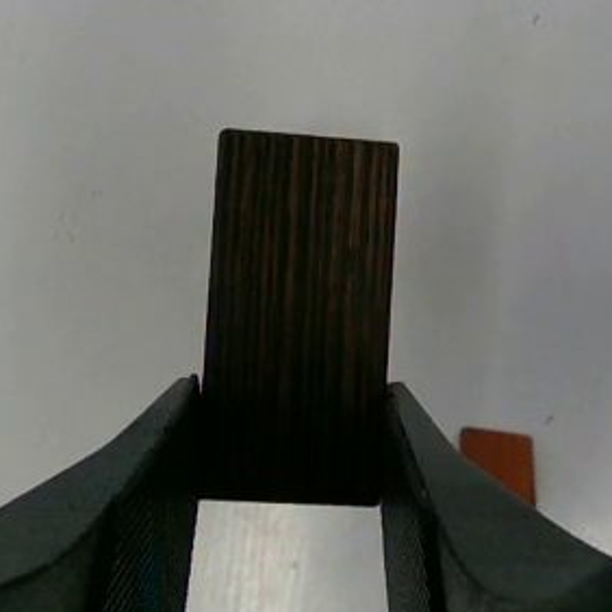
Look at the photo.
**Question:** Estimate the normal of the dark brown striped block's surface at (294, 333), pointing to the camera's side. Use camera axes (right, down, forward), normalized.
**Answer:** x=0.05, y=-0.05, z=-1.00

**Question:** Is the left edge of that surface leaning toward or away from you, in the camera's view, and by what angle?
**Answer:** Toward by 2°.

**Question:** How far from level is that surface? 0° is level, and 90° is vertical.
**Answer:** 10°.

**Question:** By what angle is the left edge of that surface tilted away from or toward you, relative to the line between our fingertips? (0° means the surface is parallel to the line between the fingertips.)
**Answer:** Toward by 4°.

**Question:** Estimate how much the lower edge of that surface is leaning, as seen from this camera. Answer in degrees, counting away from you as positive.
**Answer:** -1

